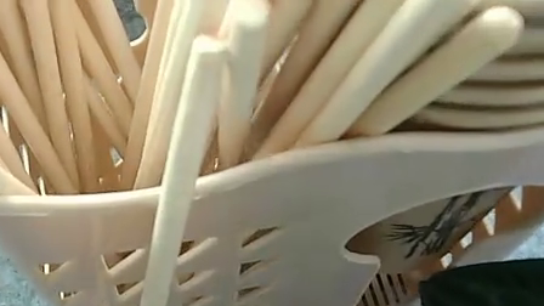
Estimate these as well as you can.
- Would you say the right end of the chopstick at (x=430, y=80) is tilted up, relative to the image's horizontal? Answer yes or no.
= Yes.
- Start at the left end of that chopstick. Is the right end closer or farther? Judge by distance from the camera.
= Closer.
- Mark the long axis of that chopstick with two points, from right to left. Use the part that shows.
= (x=519, y=13) and (x=352, y=138)
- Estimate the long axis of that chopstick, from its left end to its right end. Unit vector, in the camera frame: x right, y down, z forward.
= x=0.56, y=-0.48, z=-0.68
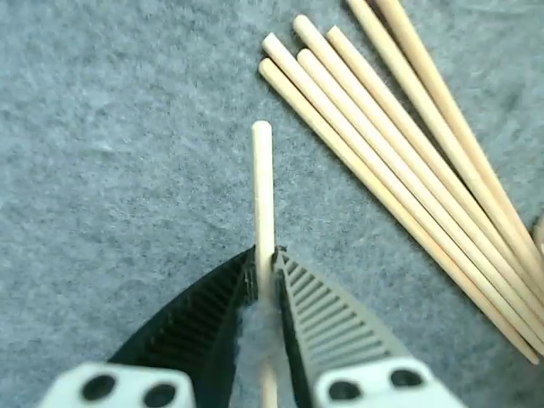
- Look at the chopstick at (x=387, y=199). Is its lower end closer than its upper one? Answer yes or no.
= No.
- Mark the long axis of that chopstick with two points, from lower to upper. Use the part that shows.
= (x=537, y=363) and (x=261, y=62)
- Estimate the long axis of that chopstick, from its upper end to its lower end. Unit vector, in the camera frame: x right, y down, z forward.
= x=0.70, y=0.67, z=0.27
